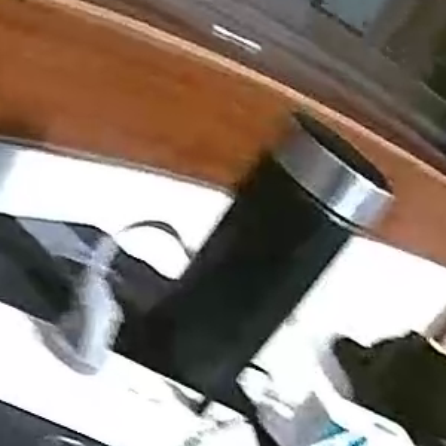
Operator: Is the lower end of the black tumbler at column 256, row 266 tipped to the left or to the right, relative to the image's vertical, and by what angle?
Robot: 38° to the left
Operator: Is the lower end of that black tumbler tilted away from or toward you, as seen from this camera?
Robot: Away from me
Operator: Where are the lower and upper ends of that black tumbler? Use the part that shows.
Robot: column 160, row 387 and column 349, row 145
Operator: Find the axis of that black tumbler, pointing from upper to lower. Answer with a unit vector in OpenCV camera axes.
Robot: x=-0.58, y=0.77, z=0.27
